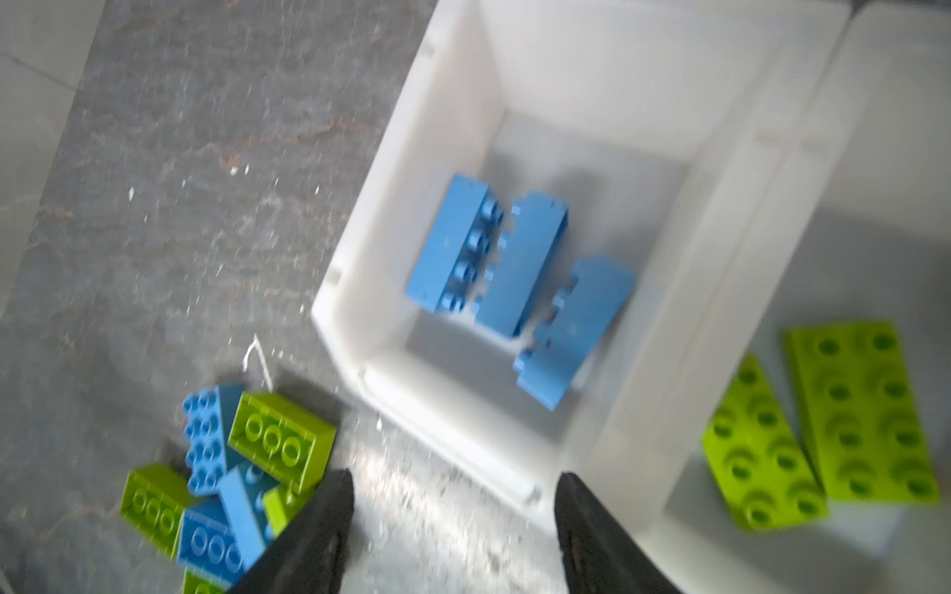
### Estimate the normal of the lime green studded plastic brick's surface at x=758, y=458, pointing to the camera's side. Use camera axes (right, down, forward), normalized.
[-0.27, -0.06, -0.96]

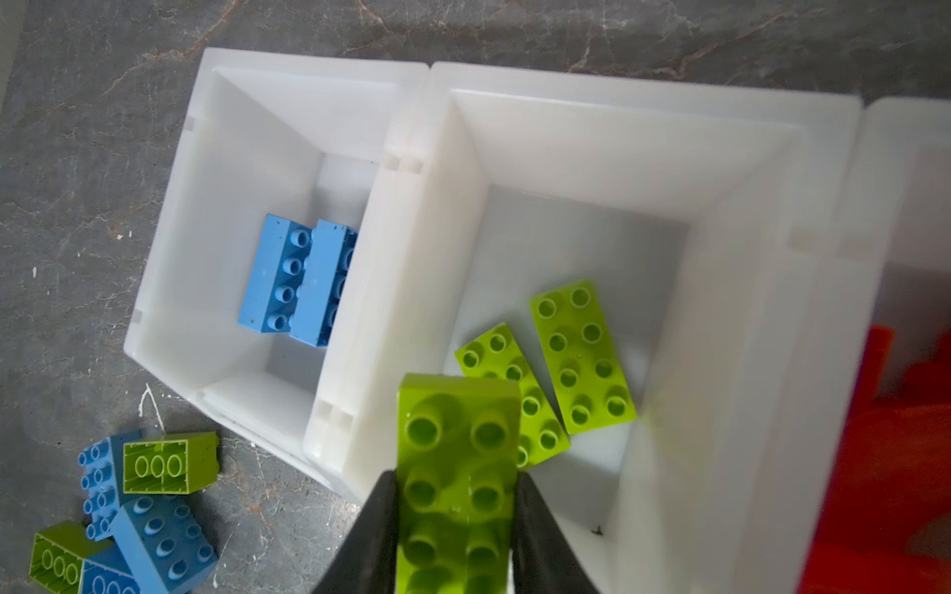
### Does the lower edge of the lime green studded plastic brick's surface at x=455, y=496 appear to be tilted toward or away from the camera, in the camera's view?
away

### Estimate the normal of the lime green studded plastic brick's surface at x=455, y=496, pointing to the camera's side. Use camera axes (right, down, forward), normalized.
[0.03, 0.09, -1.00]

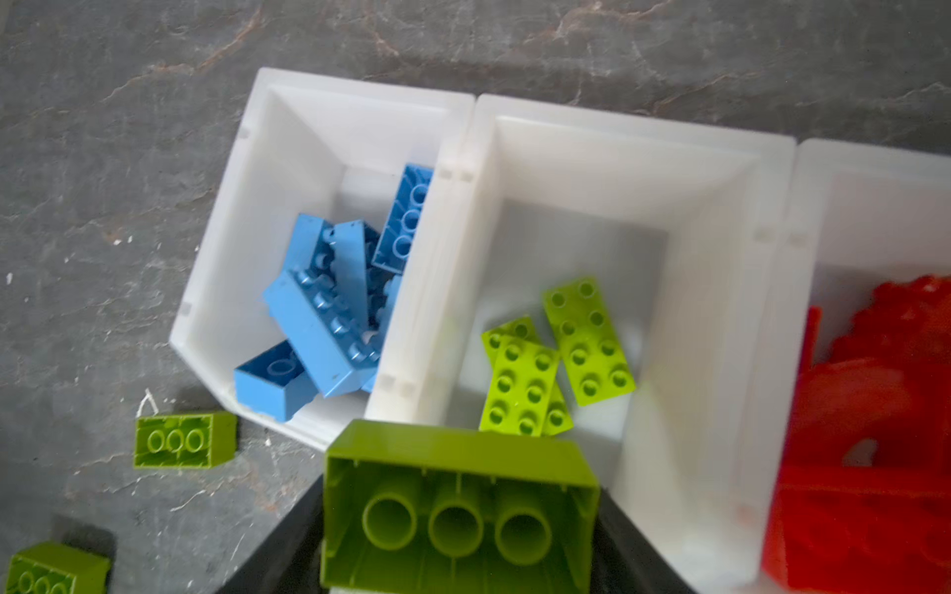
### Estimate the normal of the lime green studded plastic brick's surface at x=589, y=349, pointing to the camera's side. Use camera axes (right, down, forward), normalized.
[-0.11, -0.12, -0.99]

